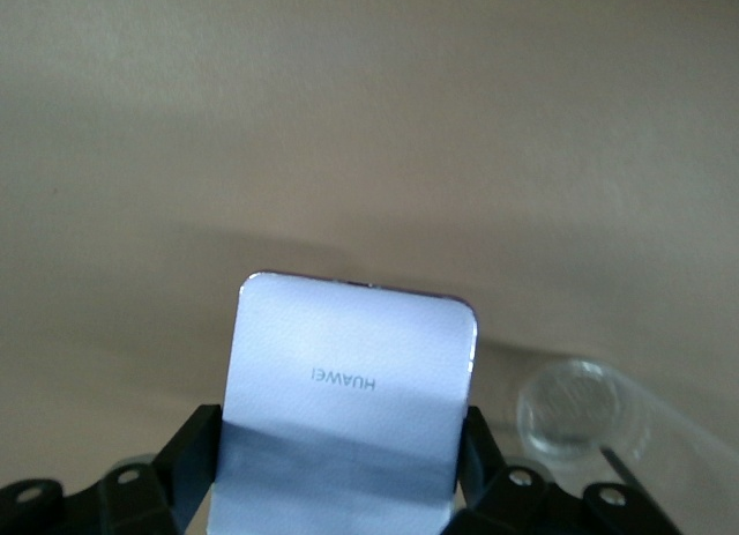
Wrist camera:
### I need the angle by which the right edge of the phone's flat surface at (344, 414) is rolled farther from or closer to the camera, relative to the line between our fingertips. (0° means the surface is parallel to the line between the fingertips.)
6° closer to the camera

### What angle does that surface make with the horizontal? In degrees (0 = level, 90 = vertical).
17°

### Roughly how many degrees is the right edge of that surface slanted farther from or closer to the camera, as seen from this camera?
9° closer to the camera

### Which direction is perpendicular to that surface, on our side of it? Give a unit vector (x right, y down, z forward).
x=-0.10, y=-0.03, z=-0.99

